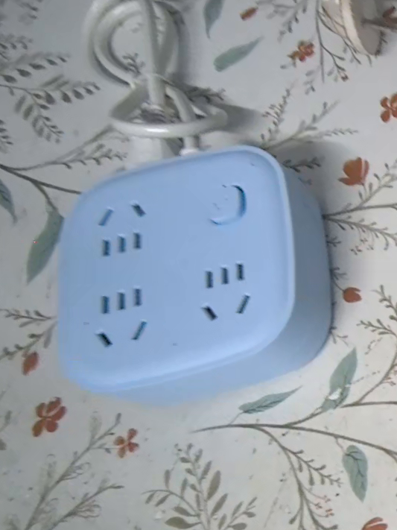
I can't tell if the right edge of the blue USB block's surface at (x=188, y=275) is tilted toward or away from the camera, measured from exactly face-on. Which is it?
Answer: toward
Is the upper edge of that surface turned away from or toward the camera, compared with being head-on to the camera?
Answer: away
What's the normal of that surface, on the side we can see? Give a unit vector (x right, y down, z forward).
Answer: x=-0.62, y=-0.38, z=-0.69
